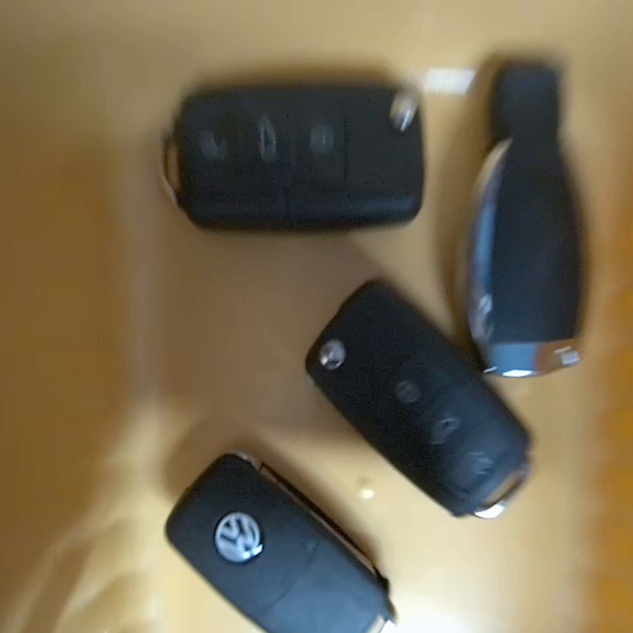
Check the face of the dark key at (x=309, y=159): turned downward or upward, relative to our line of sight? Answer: up
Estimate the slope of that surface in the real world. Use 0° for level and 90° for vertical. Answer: 3°
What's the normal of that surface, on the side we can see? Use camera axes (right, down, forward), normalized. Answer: x=0.01, y=-0.14, z=-0.99
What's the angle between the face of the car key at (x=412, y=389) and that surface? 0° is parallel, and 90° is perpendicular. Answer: 5°
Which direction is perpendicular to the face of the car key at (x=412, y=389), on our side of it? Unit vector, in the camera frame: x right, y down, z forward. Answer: x=-0.04, y=-0.08, z=-1.00
